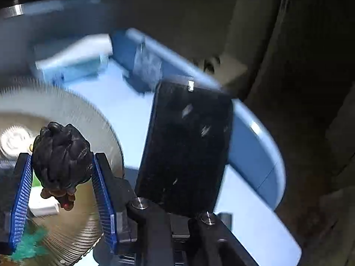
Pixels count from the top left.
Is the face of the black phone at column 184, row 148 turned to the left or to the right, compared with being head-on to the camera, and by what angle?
To the right by 18 degrees

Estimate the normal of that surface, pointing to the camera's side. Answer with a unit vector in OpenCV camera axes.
x=0.28, y=-0.02, z=-0.96

